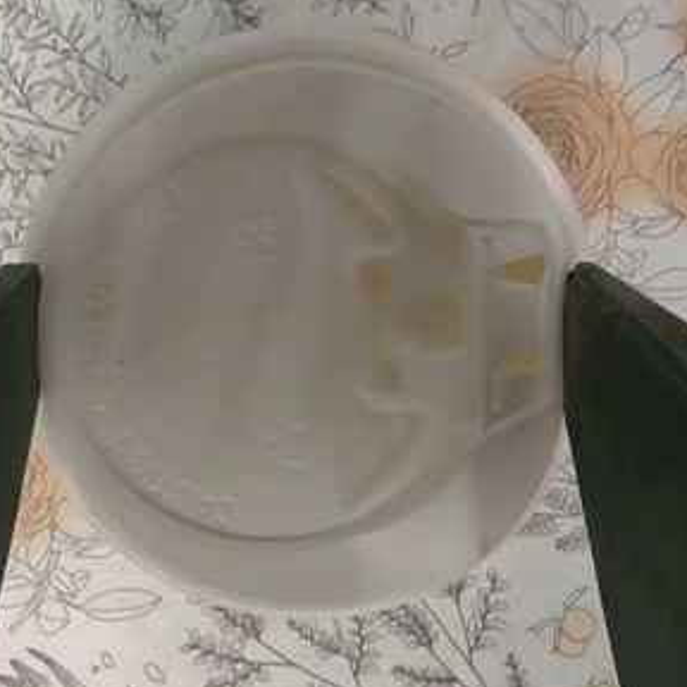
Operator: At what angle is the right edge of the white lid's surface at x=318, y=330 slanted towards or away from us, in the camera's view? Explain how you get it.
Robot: Normal (right, down, forward): x=0.04, y=0.23, z=-0.97
Result: 1° away.
